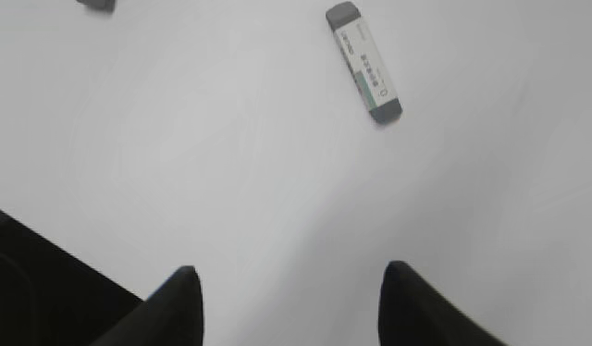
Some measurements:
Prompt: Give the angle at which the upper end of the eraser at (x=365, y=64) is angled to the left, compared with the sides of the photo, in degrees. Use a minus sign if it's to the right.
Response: 25

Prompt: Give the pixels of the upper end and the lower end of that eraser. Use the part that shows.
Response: (x=338, y=4) and (x=391, y=120)

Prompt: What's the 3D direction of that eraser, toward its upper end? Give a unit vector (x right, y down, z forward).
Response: [-0.44, -0.90, -0.03]

